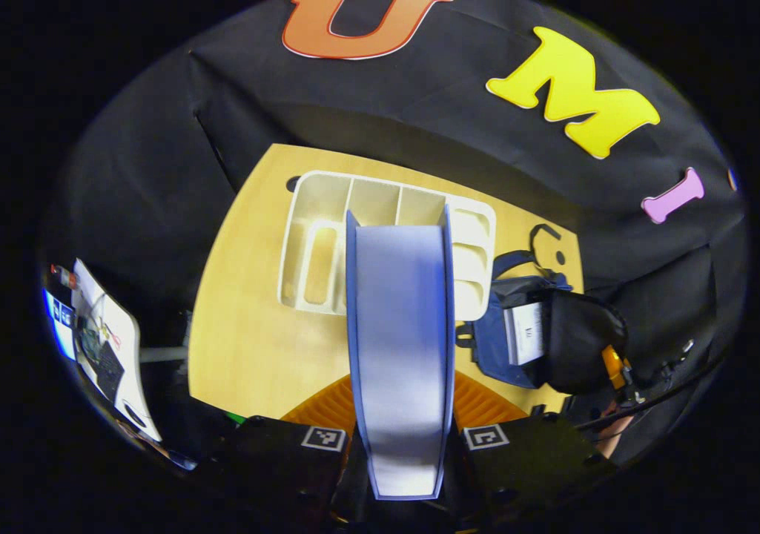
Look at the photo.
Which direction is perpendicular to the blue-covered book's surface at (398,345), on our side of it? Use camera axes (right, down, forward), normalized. x=-0.05, y=-0.13, z=-0.99
